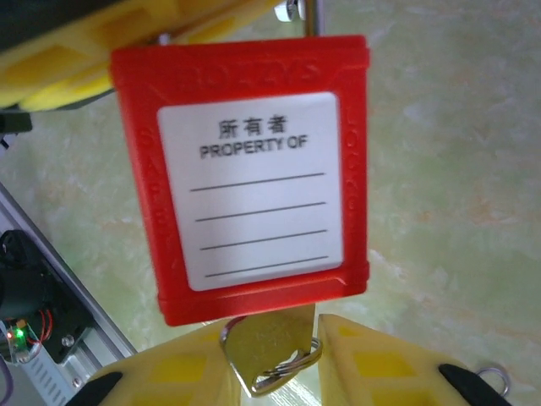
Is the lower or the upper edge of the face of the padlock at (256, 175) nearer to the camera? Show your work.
Normal (right, down, forward): x=0.18, y=0.27, z=-0.95
Result: The upper edge.
